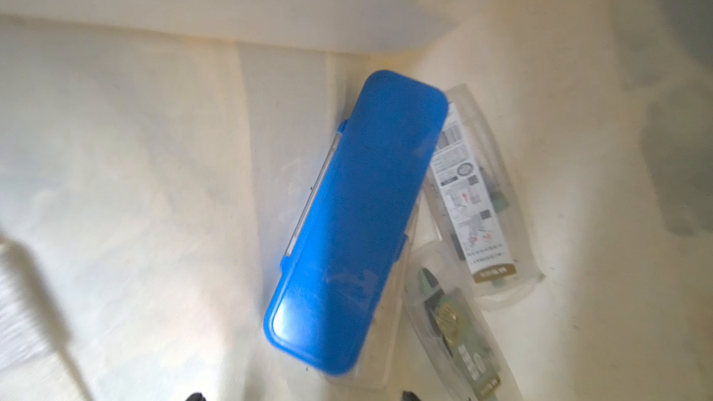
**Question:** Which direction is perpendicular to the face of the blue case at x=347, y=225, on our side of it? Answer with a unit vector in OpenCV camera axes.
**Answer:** (0.21, -0.24, -0.95)

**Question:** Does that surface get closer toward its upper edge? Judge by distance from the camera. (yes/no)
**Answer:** No

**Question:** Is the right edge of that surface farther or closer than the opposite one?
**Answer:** Farther

